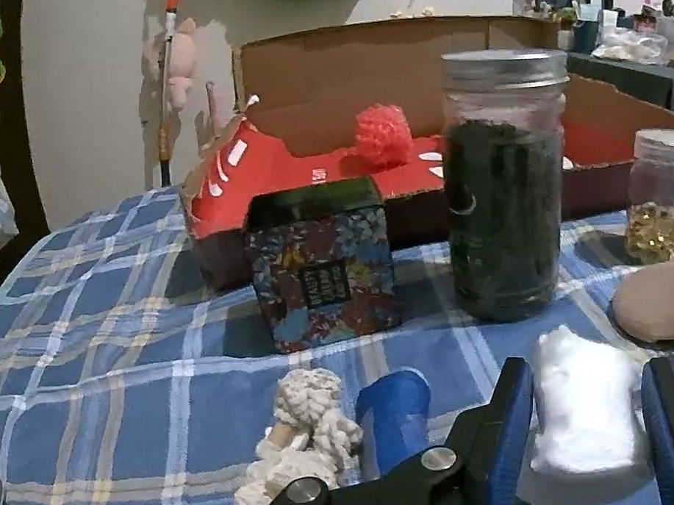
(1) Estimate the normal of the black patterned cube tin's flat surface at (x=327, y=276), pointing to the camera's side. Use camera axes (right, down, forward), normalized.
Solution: (0.08, 0.46, -0.88)
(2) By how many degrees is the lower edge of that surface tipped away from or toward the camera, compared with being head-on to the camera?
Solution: away from the camera by 30 deg
